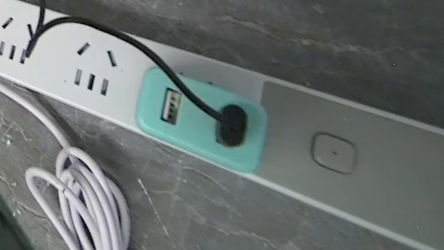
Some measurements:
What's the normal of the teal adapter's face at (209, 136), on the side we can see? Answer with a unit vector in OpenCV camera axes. x=0.10, y=-0.22, z=-0.97
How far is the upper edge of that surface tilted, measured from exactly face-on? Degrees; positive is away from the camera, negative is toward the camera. 11
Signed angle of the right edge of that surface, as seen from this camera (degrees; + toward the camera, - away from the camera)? -5
